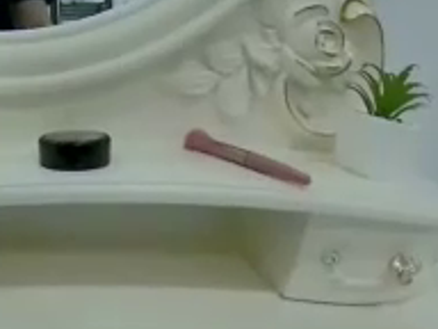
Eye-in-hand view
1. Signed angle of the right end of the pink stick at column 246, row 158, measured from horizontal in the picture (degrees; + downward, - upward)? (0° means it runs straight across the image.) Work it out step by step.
Ends: right column 309, row 183; left column 185, row 137
Result: 20
